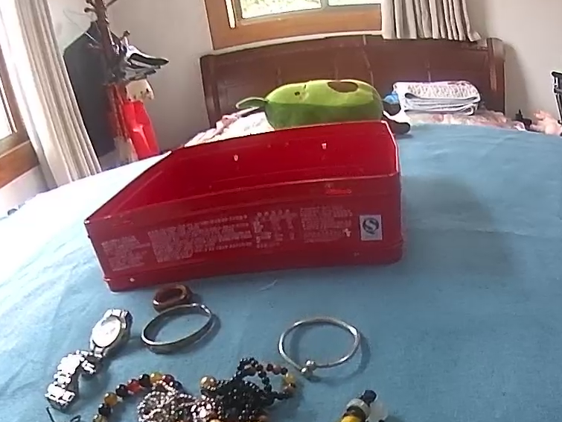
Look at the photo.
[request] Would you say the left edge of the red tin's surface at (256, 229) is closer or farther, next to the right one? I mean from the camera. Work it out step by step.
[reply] Normal (right, down, forward): [-0.16, 0.33, -0.93]
Result: Farther.
